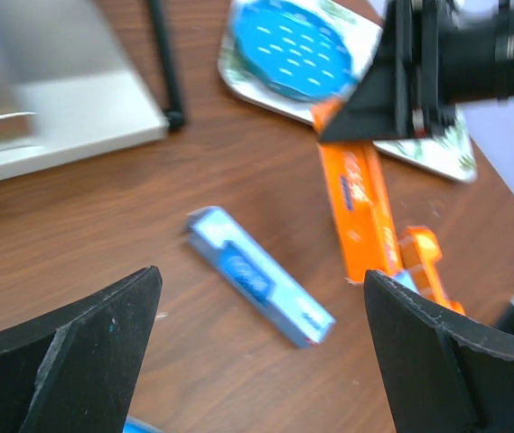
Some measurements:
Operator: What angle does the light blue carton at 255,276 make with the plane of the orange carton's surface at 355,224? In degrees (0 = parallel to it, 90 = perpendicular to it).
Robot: 18 deg
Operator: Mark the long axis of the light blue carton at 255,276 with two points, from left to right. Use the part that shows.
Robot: 192,213 and 321,341
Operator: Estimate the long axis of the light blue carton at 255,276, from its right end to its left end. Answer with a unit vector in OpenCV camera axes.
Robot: x=-0.71, y=-0.70, z=0.06
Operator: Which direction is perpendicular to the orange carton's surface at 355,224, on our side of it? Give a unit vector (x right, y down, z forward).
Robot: x=-0.60, y=0.10, z=-0.79
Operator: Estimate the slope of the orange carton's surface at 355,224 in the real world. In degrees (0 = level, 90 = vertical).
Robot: 66 deg
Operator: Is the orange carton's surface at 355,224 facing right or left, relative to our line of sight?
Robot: left
